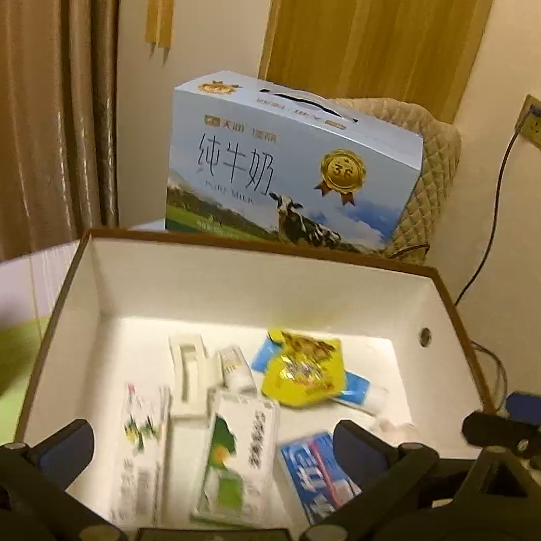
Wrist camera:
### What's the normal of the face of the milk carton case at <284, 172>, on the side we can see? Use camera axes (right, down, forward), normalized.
(-0.34, 0.54, -0.77)

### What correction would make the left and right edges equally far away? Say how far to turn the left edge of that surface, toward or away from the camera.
Turn it 19 deg toward the camera

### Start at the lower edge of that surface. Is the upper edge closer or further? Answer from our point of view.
Closer

